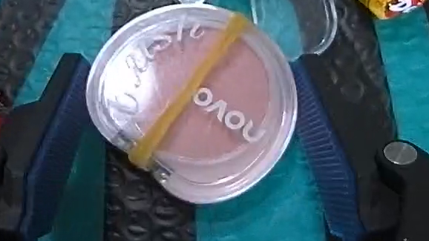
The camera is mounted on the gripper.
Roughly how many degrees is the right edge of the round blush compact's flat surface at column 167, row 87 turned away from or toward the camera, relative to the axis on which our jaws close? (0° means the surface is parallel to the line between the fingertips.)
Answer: 5 deg toward
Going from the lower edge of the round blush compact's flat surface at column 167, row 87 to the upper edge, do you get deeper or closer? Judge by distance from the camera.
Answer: Deeper
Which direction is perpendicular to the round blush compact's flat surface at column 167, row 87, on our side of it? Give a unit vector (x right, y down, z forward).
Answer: (-0.04, -0.17, -0.98)
